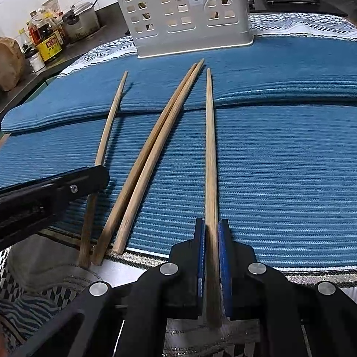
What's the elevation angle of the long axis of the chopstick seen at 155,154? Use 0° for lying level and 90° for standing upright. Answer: 4 degrees
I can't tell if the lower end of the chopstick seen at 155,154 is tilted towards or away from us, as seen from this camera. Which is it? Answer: Towards
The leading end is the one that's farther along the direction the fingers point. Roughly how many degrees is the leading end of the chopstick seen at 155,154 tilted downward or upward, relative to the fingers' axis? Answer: 41 degrees up
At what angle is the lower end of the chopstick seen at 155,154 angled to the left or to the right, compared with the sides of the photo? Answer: 24 degrees left
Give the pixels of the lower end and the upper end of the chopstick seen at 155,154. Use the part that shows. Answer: 115,253 and 202,58
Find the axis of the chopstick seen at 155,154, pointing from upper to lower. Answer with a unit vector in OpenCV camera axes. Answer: [-0.28, 0.83, -0.48]
